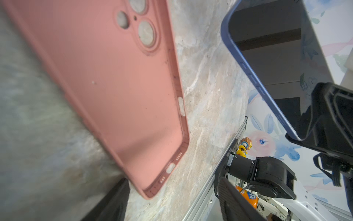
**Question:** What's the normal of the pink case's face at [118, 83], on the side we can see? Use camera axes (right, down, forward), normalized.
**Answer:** [0.79, 0.19, -0.59]

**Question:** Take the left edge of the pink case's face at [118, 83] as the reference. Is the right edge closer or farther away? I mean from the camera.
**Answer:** Farther away.

